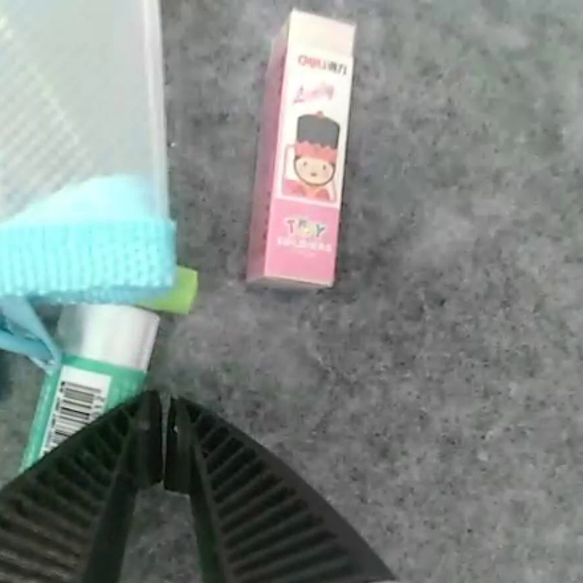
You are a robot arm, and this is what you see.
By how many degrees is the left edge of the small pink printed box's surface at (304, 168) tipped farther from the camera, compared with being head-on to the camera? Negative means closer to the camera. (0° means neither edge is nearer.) -22
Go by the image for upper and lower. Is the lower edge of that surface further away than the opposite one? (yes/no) no
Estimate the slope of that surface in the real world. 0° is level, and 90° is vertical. 1 degree
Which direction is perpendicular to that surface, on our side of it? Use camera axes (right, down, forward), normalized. x=0.34, y=-0.08, z=-0.94
